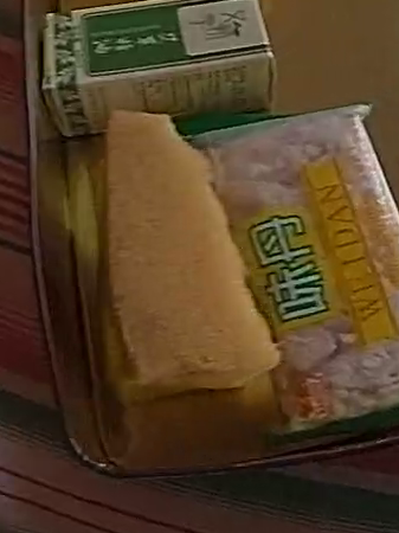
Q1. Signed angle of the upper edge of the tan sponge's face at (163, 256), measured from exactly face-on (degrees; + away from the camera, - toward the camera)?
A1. 20

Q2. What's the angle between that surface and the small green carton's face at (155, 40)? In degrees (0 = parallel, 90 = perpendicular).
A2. 4°

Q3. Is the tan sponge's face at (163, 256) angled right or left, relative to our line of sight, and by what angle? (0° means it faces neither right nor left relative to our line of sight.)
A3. 5° left

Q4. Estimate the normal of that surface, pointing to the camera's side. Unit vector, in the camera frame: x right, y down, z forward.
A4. [-0.04, -0.33, -0.94]

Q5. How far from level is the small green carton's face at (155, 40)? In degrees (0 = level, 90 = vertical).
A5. 2°

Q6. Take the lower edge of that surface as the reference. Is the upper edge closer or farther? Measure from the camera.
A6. Farther

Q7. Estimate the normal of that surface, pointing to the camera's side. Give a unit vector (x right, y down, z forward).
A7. [-0.05, -0.27, -0.96]

